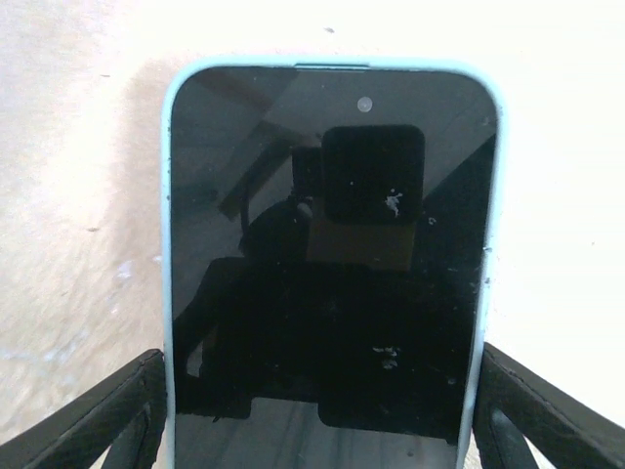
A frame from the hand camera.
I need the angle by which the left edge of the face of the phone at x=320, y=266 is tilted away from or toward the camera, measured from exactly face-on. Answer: away from the camera by 3°
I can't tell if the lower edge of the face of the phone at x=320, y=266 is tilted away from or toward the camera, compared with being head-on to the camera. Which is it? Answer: away from the camera
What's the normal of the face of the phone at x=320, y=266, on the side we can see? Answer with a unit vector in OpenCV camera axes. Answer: [-0.08, 0.11, -0.99]
